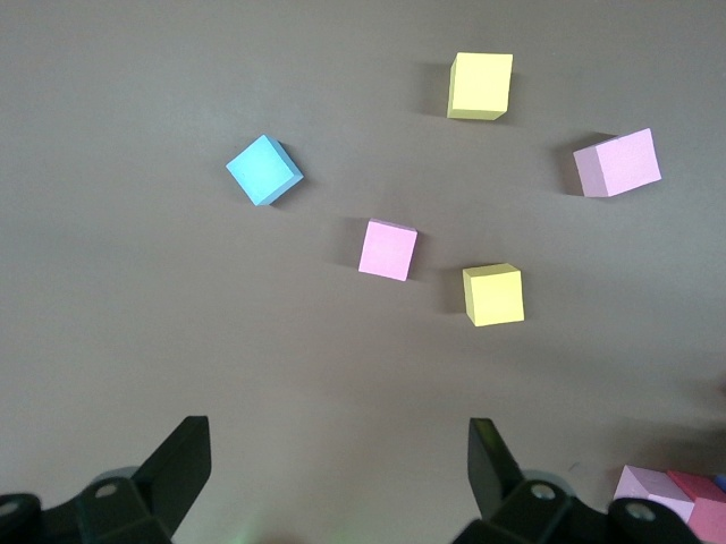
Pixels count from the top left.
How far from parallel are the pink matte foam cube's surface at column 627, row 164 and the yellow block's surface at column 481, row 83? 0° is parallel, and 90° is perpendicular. 1°.
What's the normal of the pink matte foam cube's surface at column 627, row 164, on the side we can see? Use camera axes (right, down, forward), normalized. [-0.07, 0.18, -0.98]
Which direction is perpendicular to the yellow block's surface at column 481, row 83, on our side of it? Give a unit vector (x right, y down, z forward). [-0.06, 0.19, -0.98]
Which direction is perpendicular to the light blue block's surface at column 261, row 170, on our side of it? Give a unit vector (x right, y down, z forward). [-0.06, 0.19, -0.98]
